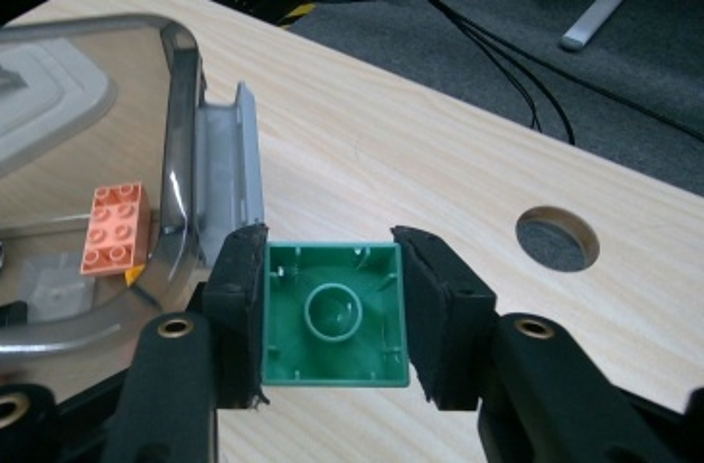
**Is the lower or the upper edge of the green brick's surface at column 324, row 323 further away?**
upper

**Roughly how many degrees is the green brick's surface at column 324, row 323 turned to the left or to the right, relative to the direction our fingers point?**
left by 3 degrees

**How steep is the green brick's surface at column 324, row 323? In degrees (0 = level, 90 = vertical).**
9 degrees

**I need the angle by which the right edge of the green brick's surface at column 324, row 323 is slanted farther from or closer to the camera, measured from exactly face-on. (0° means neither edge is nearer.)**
farther by 2 degrees

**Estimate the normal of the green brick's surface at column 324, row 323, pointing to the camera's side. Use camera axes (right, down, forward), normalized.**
x=0.10, y=-0.40, z=-0.91

